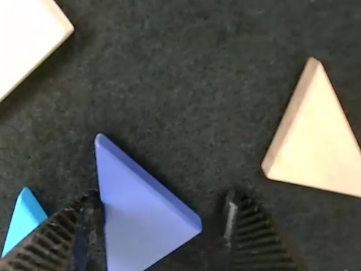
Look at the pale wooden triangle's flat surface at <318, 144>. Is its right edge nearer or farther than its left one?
farther
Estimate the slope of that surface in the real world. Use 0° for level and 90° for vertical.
4 degrees
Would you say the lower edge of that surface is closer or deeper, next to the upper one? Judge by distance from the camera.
deeper
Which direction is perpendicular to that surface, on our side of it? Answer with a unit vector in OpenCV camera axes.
[0.08, 0.36, -0.93]
